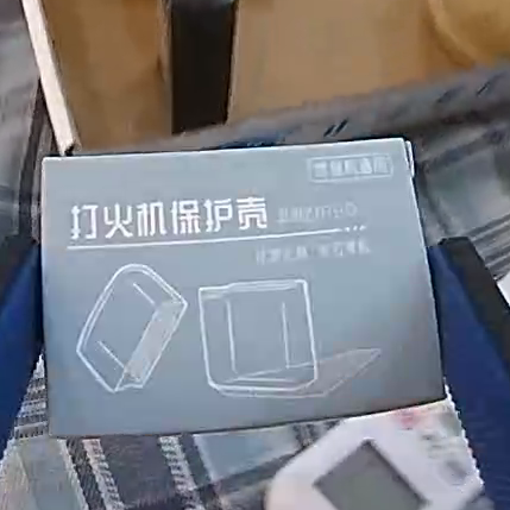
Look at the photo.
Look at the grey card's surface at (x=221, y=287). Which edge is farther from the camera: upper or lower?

Upper

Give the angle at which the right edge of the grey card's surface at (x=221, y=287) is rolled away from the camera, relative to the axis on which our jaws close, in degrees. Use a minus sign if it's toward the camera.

3

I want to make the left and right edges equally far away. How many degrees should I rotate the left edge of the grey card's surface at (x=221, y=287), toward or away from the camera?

Turn it 3 degrees away from the camera

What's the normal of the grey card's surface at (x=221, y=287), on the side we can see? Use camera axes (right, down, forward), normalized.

[0.10, -0.25, -0.96]

